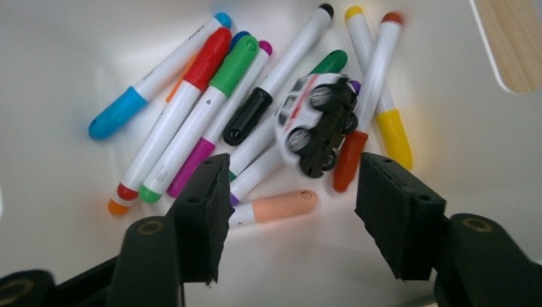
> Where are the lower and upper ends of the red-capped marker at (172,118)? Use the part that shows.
(113,213) and (228,29)
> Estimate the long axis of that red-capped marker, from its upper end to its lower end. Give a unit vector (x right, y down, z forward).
(-0.52, 0.85, -0.03)
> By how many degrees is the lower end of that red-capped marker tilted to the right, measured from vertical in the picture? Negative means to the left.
-32
